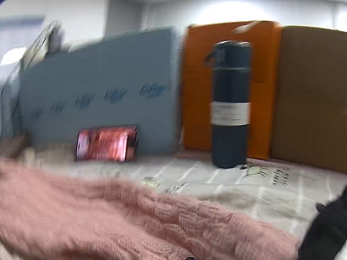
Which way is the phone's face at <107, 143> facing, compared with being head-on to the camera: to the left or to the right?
to the left
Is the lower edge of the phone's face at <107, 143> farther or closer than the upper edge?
closer
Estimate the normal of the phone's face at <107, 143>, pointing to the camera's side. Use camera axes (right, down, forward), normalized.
(-0.22, -0.35, -0.91)
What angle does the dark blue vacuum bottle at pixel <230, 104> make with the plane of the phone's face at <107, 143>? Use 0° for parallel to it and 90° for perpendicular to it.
33°
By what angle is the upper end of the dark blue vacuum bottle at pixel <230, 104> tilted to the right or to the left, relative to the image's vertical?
to the right by 3°
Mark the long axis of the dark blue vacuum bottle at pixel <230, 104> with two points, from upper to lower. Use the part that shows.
<233, 41> and <227, 168>
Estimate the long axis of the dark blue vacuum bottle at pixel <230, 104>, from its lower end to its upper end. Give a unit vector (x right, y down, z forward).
(-0.05, -0.98, -0.21)
